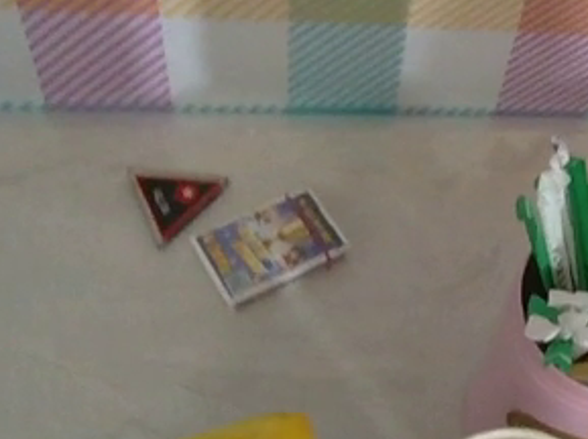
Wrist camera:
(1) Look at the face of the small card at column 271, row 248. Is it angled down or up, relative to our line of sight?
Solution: up
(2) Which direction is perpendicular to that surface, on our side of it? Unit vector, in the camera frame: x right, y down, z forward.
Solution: x=-0.01, y=-0.56, z=-0.83
